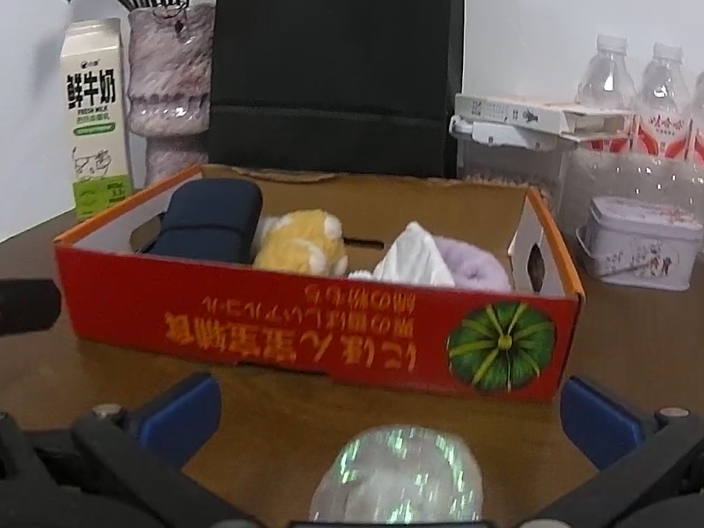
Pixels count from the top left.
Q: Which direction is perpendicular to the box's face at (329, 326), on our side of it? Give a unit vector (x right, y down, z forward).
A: [-0.19, 0.44, -0.88]
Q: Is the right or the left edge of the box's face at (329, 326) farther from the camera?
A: The left edge.
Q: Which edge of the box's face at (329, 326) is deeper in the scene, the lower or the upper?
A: The lower edge.
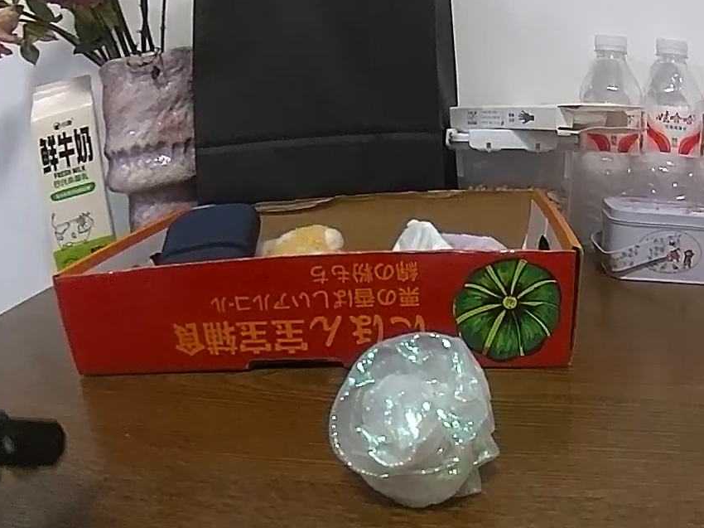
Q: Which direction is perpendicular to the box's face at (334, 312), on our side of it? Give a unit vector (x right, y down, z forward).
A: [-0.17, 0.31, -0.93]
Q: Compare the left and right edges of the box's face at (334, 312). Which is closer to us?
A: The right edge.
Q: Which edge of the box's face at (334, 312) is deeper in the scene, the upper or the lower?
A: The lower edge.
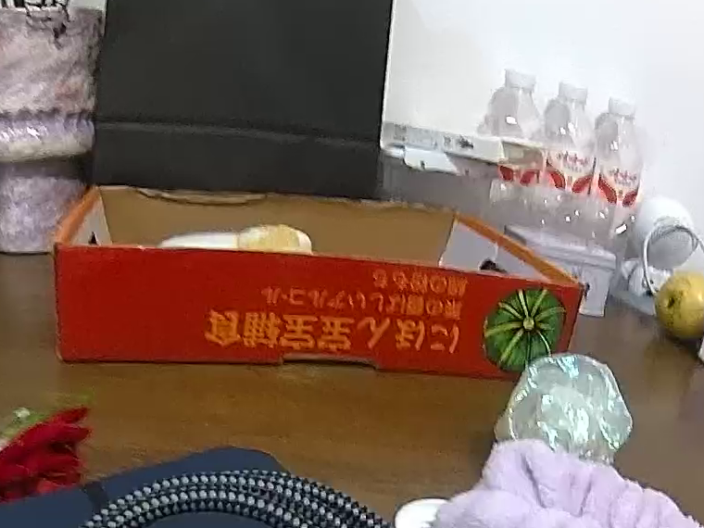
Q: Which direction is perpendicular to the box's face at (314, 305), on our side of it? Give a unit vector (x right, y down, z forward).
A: [0.23, 0.31, -0.92]
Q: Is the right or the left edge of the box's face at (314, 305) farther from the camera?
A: The right edge.
